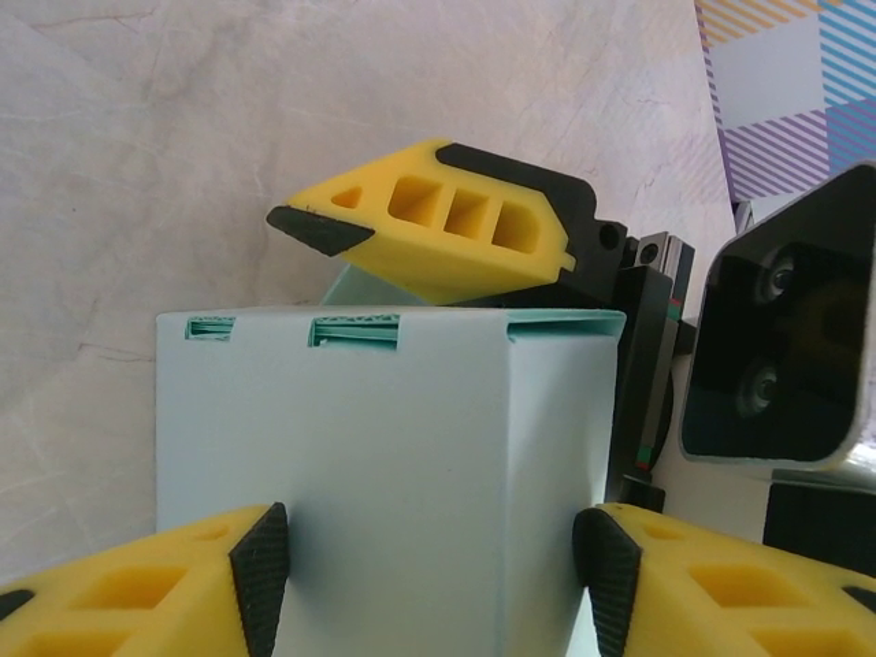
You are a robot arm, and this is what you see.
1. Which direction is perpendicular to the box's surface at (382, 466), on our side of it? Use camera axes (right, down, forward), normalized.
[-0.61, -0.04, -0.79]
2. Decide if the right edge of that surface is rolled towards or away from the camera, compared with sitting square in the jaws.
Towards the camera
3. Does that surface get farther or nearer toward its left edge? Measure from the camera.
Farther
